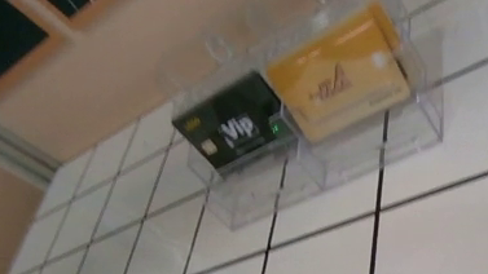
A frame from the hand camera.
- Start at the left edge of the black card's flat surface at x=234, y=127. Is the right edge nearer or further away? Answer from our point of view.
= nearer
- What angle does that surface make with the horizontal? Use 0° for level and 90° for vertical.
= 74°
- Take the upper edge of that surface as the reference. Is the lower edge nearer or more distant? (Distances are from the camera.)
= more distant
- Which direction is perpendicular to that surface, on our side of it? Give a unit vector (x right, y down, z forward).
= x=-0.37, y=0.49, z=-0.79
